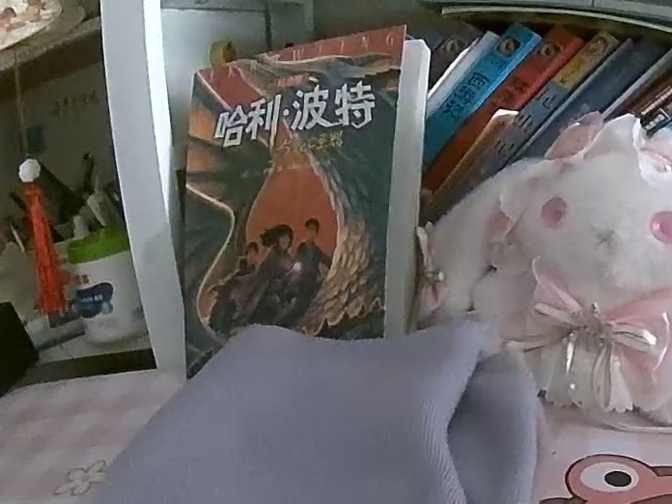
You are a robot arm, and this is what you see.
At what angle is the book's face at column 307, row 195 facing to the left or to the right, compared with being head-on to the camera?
To the left by 36°.
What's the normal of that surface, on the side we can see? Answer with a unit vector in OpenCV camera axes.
[-0.55, -0.01, -0.83]
